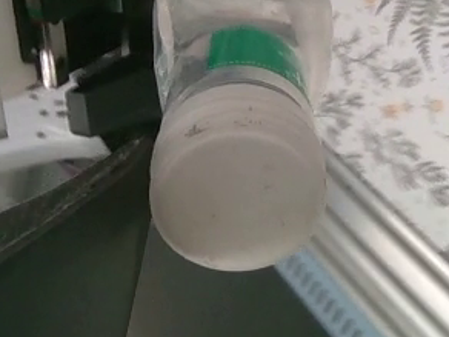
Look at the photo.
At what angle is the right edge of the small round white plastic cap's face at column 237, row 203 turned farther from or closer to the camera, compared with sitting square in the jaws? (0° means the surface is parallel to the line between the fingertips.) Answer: farther from the camera by 4°
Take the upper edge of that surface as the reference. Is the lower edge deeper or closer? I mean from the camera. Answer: deeper
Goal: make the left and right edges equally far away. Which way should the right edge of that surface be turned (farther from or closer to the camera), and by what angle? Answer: turn it farther from the camera by 3°
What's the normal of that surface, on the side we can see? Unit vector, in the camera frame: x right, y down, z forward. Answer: (-0.07, 0.50, -0.87)
